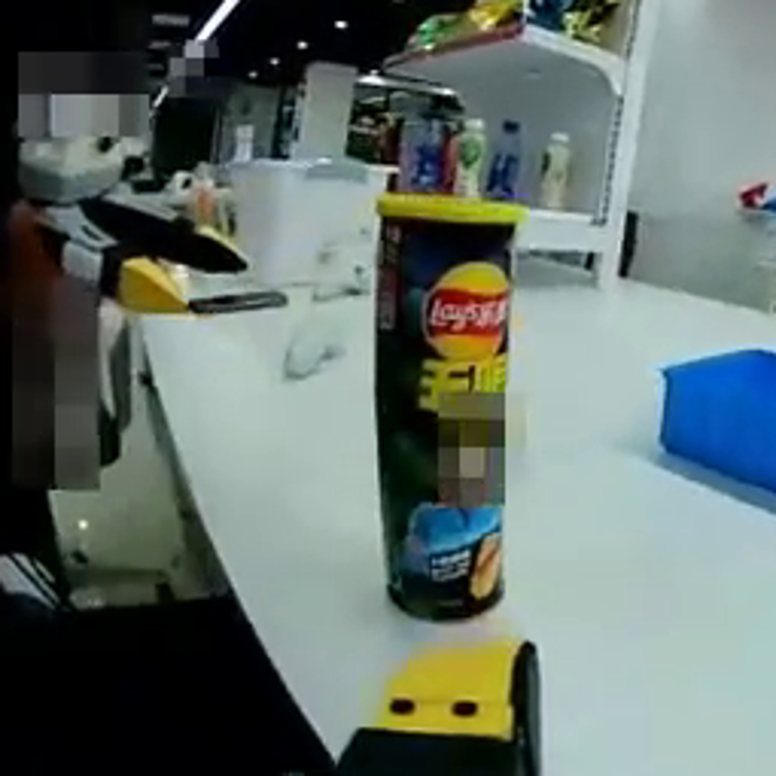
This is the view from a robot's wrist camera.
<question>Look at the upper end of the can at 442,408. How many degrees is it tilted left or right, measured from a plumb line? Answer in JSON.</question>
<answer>{"direction": "left", "degrees": 1}</answer>
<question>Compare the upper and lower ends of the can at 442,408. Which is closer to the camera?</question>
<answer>the upper end</answer>
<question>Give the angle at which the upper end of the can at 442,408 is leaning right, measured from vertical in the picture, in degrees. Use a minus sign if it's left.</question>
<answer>0</answer>
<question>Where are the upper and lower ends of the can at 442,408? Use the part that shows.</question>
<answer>452,196 and 452,619</answer>
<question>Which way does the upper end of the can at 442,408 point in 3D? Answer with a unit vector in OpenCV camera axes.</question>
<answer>x=-0.01, y=-0.95, z=-0.30</answer>
